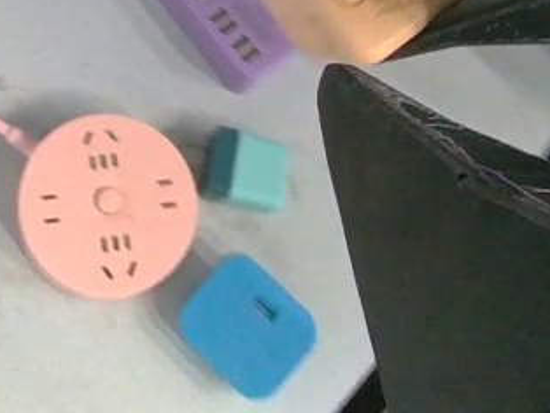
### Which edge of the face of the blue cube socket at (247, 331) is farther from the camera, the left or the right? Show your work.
Normal (right, down, forward): (0.18, -0.01, -0.98)
Result: Right.

